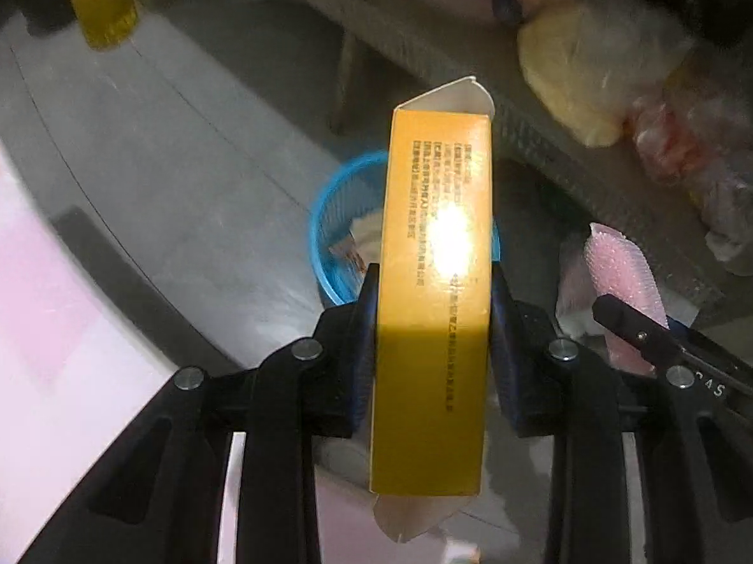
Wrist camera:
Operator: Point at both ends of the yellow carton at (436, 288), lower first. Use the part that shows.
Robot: (420, 498) and (449, 75)
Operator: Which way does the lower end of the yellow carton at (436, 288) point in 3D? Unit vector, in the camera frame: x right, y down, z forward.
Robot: [-0.09, 1.00, -0.04]
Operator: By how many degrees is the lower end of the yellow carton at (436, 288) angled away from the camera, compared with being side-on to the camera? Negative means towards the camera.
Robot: -3
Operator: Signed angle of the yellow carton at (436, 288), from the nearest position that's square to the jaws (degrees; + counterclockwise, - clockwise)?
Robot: -5
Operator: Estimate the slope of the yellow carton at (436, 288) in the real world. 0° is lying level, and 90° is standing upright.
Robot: 13 deg.
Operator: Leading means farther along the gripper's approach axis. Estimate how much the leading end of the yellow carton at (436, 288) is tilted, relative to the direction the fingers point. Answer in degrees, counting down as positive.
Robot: -57
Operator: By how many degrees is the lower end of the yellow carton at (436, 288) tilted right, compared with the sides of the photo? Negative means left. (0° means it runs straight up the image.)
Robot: -4
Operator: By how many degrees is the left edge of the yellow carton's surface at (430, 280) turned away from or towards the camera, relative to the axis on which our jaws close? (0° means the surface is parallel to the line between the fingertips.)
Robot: Towards by 2 deg.
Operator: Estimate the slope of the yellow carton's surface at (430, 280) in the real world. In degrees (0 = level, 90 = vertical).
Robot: 18 deg.
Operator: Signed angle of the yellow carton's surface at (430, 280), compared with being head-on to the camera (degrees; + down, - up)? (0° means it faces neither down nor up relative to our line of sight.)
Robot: -3
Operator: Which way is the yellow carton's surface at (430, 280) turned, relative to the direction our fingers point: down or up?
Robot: Up.
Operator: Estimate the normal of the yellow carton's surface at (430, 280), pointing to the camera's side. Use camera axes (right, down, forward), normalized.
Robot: [-0.07, -0.04, -1.00]
